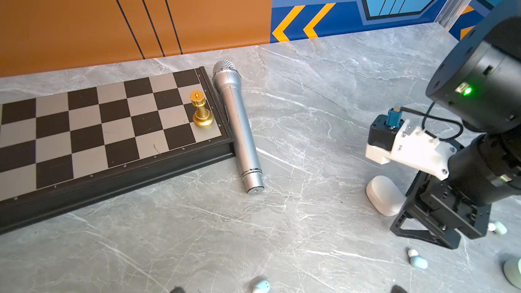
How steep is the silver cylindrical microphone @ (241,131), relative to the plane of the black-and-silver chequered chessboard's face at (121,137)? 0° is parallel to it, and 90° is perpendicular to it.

3 degrees

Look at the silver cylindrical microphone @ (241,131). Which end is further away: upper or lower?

the upper end

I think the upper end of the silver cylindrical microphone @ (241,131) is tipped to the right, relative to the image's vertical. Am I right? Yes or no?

no

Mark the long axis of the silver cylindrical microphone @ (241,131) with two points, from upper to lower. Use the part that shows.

(222,60) and (258,193)

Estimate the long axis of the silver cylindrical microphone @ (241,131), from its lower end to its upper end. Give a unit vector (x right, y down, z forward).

[-0.25, -0.82, 0.51]

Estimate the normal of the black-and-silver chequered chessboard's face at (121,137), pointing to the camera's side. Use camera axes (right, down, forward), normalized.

[0.02, -0.58, -0.81]

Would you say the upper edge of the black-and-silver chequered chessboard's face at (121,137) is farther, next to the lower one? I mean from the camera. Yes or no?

yes

